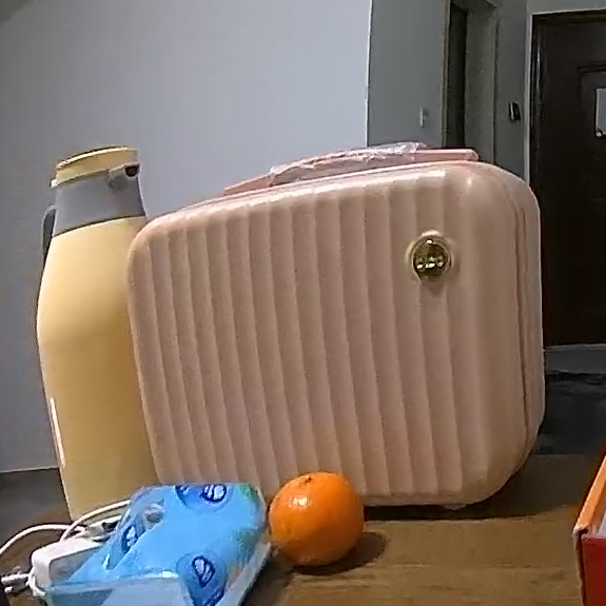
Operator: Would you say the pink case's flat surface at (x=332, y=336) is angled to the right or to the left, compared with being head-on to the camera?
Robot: To the left.
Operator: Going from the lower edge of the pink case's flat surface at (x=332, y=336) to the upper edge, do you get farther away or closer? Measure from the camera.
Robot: Closer.
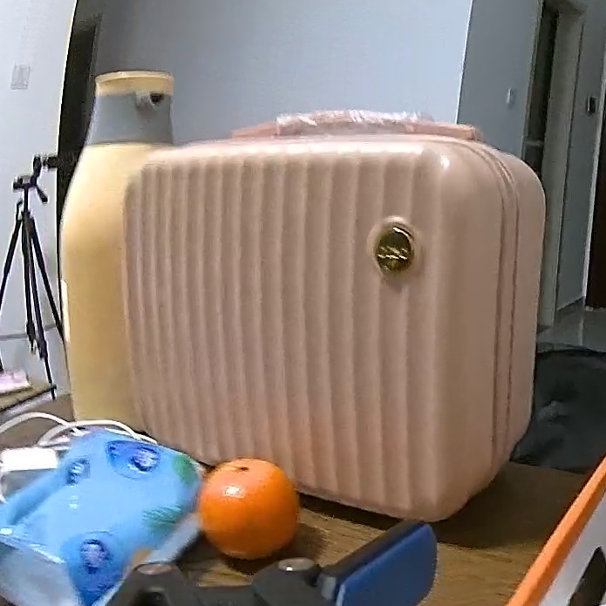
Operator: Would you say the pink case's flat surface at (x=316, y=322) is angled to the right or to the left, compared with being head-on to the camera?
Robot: To the left.
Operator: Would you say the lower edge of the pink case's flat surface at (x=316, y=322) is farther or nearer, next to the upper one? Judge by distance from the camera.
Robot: Farther.
